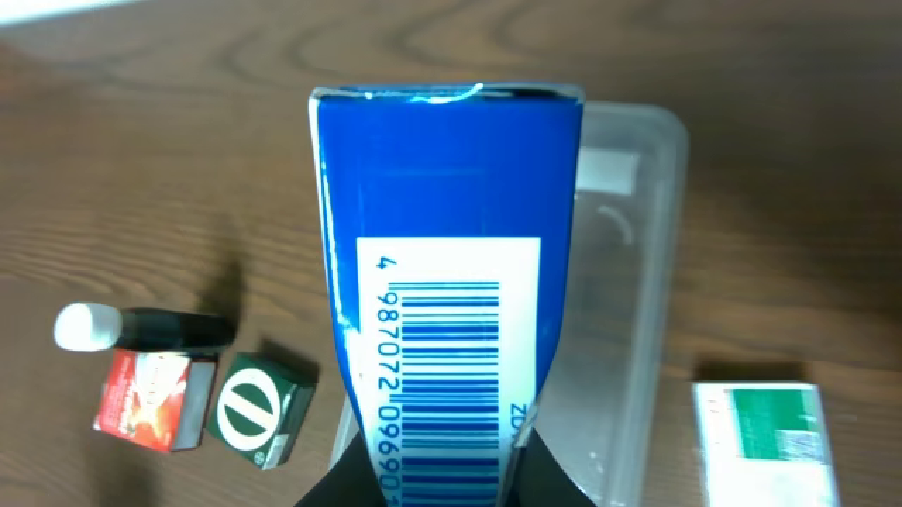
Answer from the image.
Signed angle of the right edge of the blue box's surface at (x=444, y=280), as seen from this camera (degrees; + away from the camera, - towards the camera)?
-1

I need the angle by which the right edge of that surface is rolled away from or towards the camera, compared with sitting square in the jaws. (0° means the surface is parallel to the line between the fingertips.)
Towards by 1°

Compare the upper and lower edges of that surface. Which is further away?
Lower

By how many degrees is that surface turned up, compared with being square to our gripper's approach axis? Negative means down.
16

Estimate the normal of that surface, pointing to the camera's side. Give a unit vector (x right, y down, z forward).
x=-0.01, y=0.16, z=-0.99

